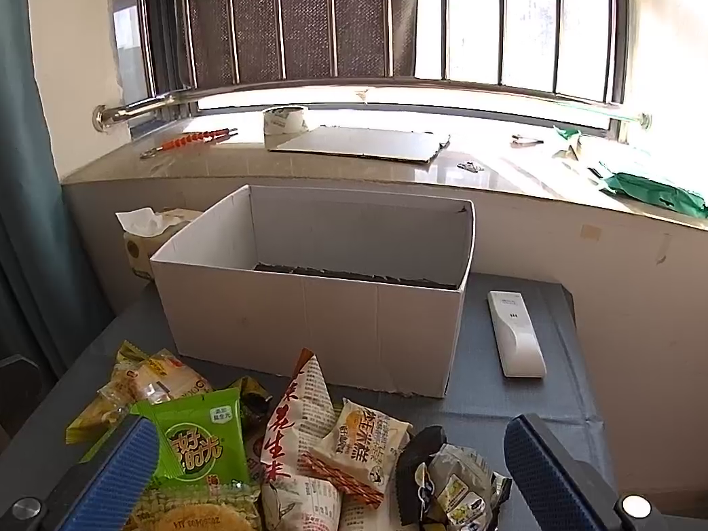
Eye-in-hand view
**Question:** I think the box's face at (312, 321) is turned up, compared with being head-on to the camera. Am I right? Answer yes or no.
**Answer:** no

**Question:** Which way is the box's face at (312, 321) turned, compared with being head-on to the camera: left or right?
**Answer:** left

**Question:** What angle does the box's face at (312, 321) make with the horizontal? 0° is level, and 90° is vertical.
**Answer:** 89 deg

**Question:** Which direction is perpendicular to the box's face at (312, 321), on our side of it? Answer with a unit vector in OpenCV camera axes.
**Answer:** x=-0.19, y=0.51, z=-0.84

